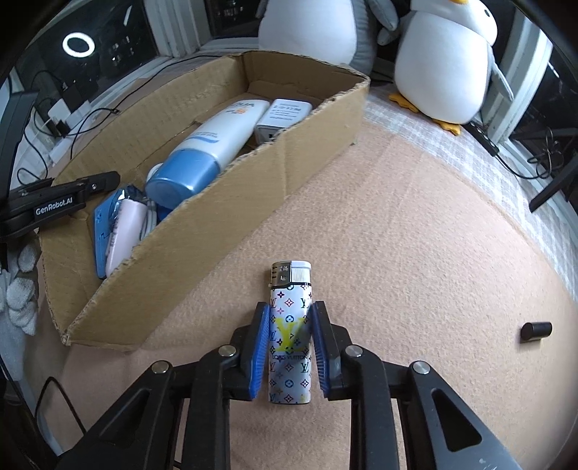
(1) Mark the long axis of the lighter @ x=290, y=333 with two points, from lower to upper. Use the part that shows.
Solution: x=291, y=404 and x=288, y=260
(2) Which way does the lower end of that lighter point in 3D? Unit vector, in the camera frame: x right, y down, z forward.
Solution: (0.02, 0.93, -0.38)
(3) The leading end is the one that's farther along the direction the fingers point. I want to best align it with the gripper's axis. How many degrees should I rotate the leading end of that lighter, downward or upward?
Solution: Turn it downward by 57°
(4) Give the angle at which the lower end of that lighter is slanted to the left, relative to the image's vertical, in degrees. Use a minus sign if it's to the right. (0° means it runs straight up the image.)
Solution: -1
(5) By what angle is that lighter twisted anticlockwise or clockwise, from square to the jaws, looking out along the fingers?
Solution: Anticlockwise by 1°
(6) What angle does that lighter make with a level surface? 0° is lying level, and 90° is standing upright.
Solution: 5°
